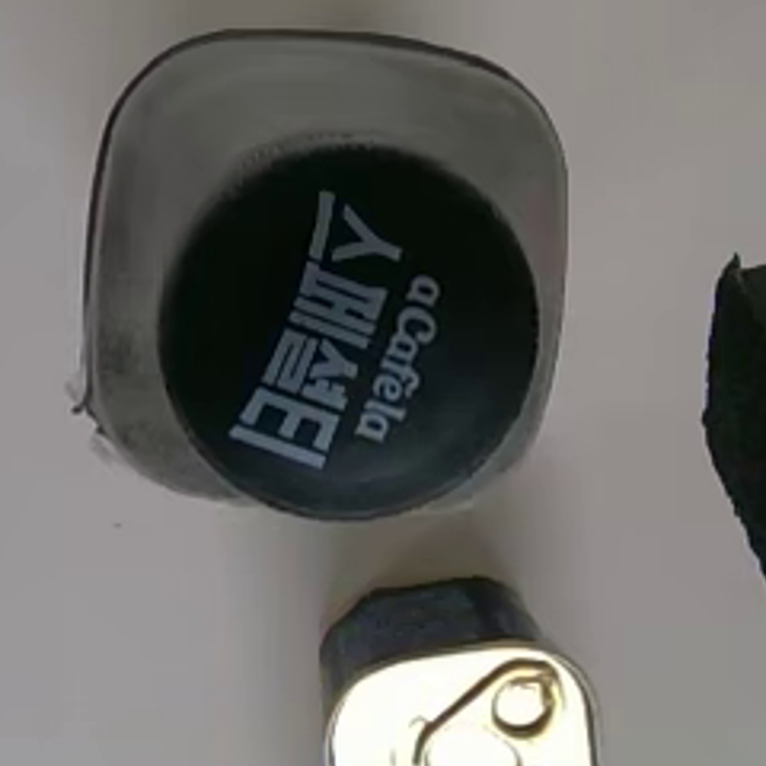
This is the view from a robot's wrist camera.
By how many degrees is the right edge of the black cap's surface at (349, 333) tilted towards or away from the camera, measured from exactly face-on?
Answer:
4 degrees away.
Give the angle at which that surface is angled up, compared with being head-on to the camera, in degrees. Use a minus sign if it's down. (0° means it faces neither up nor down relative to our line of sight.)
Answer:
-9
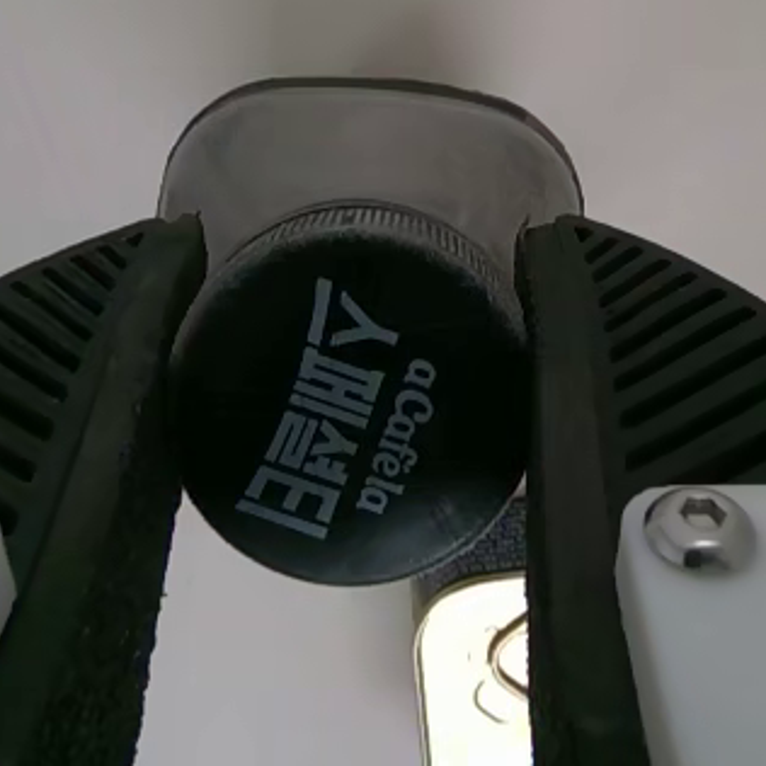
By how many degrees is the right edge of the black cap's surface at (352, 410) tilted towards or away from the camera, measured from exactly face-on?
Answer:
4 degrees towards.
